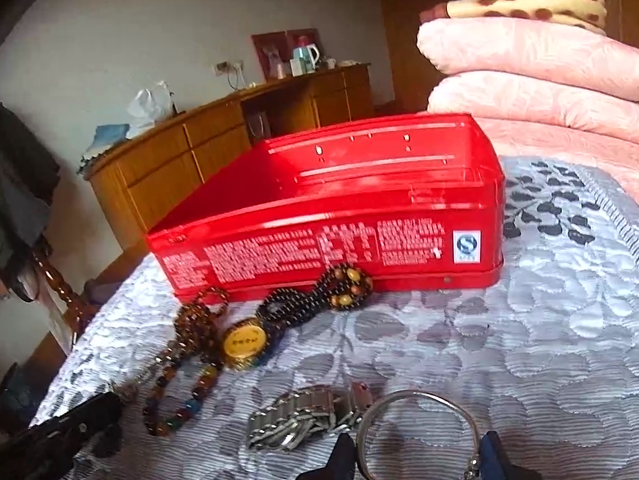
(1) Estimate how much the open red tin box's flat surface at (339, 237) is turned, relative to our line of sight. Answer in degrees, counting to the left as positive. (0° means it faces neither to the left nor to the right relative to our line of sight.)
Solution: 15
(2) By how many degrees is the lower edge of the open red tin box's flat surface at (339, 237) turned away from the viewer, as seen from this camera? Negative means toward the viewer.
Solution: 31
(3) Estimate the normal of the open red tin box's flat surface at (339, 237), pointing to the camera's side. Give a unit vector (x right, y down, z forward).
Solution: (-0.27, 0.50, -0.82)
